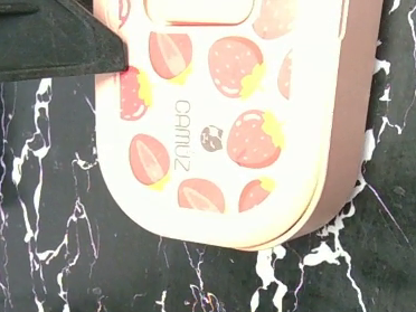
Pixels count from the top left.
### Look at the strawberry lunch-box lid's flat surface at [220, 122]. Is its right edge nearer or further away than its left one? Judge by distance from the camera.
nearer

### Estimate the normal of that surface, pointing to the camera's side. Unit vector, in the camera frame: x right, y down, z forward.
(-0.46, 0.05, -0.88)

